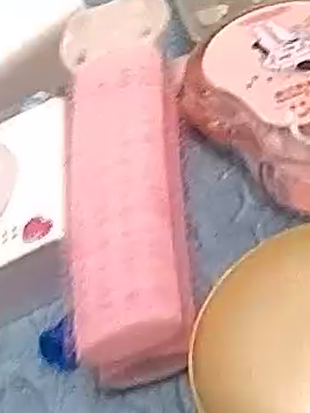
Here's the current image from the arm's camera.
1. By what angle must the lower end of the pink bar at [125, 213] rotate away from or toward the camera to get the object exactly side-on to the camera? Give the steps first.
Ends: lower [140, 384]; upper [125, 44]
Axis, upper to lower (right, down, forward): (0.09, 0.77, -0.63)
Result: Turn it away from the camera by 41°
